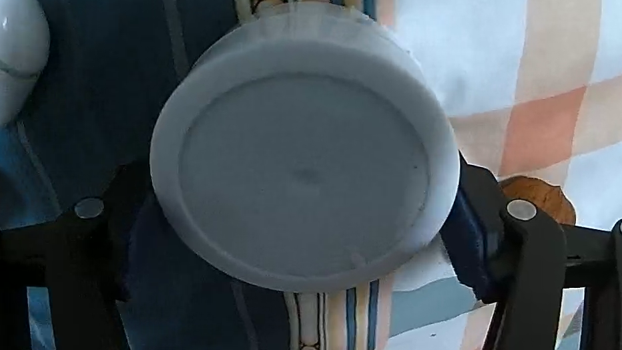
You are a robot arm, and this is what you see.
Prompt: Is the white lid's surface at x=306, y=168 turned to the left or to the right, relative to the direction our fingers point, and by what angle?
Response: 3° left

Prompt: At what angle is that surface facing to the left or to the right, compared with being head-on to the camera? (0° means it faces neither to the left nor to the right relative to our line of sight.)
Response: 3° left

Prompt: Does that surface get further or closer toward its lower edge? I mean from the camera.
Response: further

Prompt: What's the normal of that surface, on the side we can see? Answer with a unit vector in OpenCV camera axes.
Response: (-0.04, 0.55, -0.83)

